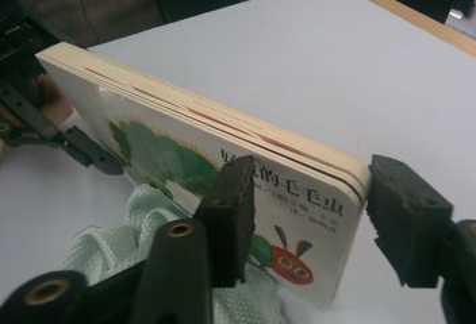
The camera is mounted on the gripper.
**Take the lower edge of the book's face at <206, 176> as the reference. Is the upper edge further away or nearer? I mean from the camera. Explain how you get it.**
Normal (right, down, forward): [-0.61, 0.59, -0.52]
Result: nearer

